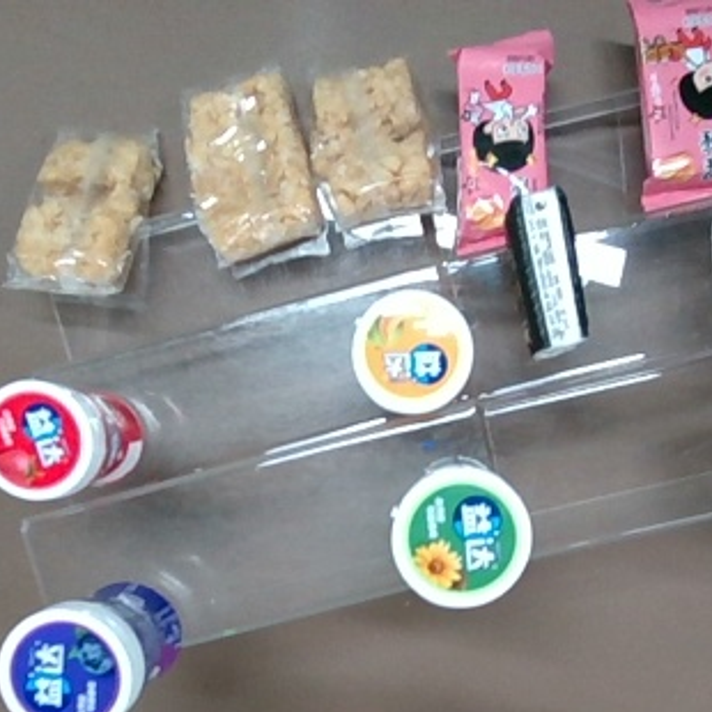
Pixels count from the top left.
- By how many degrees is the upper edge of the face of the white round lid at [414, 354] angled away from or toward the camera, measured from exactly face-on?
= away from the camera by 4 degrees
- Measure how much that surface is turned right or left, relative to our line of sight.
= left by 1 degree
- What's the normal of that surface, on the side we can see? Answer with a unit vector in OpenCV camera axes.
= (-0.08, -0.07, -0.99)
